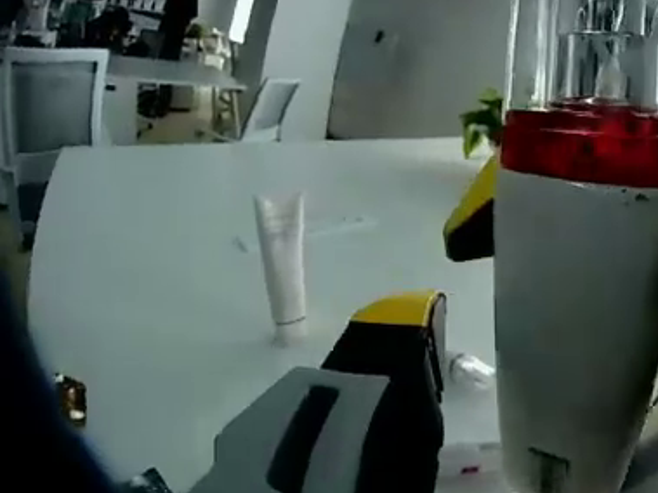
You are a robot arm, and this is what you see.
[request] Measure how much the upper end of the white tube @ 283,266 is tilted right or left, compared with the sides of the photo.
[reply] 5 deg left
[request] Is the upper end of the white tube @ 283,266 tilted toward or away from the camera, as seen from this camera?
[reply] toward the camera
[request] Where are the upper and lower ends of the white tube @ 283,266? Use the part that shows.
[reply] 280,191 and 294,341
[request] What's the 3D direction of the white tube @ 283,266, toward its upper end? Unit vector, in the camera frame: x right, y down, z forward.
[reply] (0.03, -0.89, -0.46)
